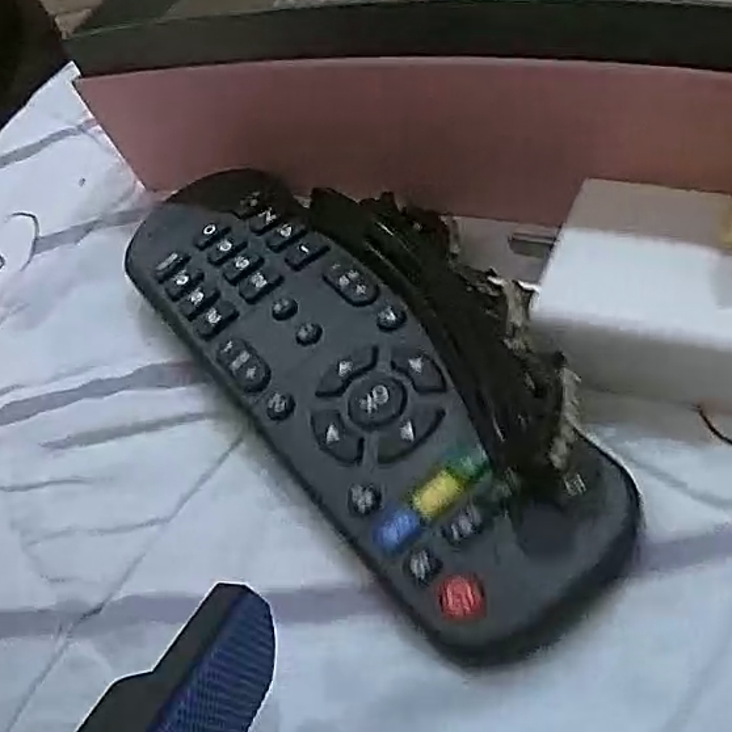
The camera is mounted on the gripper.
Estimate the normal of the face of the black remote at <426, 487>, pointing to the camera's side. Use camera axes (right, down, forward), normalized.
(-0.26, -0.59, -0.77)
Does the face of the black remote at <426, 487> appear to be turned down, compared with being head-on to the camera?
no
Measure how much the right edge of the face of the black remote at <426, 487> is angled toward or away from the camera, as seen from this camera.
13° toward
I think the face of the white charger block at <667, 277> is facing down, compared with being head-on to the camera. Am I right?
no
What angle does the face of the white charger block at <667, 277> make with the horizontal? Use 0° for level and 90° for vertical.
3°
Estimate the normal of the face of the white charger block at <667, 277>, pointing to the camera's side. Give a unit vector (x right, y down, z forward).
(-0.39, -0.53, -0.75)
